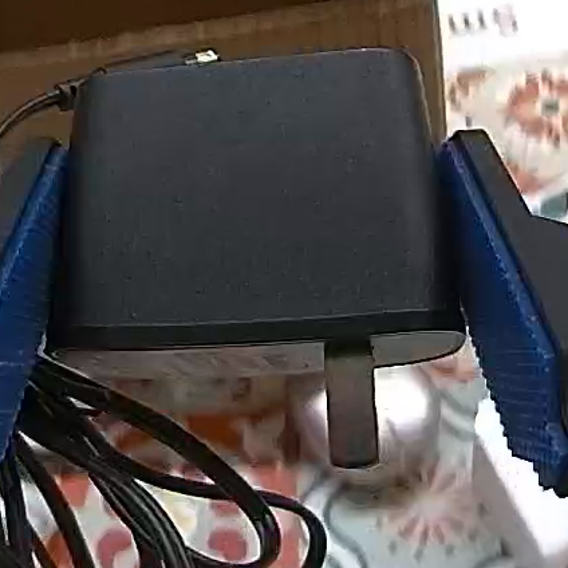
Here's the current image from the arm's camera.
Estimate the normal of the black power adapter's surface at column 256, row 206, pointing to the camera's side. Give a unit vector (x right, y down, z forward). [-0.06, -0.25, -0.97]
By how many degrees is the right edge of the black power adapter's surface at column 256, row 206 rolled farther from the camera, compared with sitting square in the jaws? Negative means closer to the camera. -6
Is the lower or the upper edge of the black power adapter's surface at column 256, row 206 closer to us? Lower.
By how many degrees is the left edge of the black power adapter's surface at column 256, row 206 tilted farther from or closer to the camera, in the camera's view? Farther by 5°.
